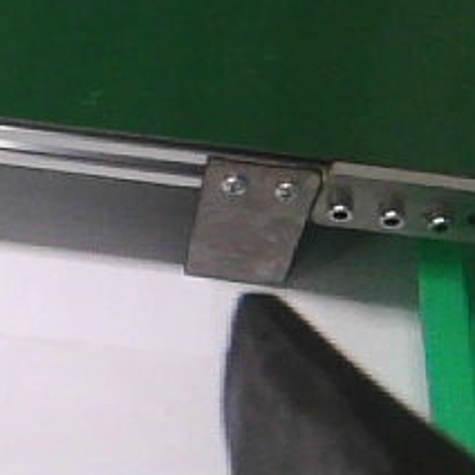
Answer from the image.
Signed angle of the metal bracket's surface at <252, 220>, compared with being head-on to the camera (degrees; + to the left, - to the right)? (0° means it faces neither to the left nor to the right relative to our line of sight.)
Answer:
3
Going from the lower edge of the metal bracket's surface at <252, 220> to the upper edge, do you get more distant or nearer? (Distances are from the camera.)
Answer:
Nearer
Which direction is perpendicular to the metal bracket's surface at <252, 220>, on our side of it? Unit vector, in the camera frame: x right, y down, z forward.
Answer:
[-0.04, 0.84, -0.54]
